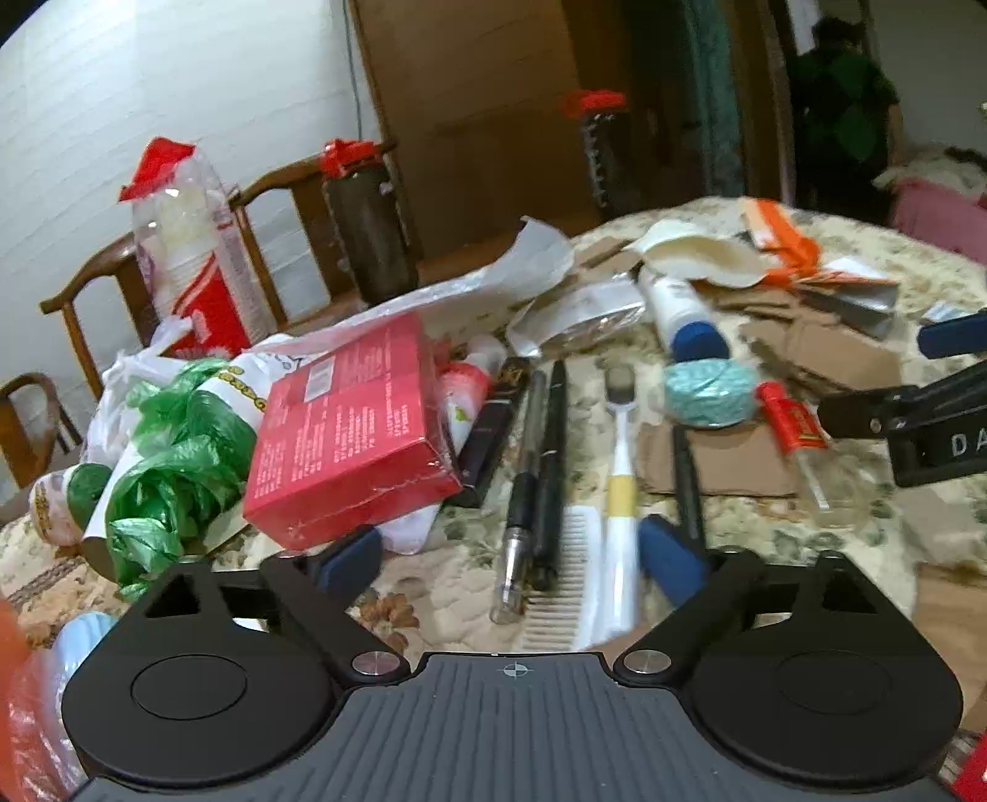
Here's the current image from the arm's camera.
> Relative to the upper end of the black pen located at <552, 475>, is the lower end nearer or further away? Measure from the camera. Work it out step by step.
Ends: lower <541, 590>; upper <561, 360>
Axis, upper to lower (right, down, forward): (-0.15, 0.60, -0.78)
Result: nearer
